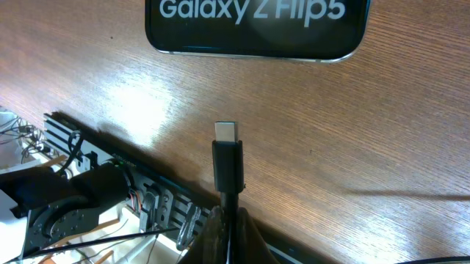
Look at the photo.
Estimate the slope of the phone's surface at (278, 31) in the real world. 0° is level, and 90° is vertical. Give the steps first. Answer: Normal (right, down, forward): [-0.29, 0.15, -0.95]
Up: [-0.41, 0.26, -0.88]
Result: 10 deg
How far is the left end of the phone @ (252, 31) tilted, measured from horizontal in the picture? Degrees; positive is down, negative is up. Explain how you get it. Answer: Ends: left (145, 28); right (363, 36)
Result: -2
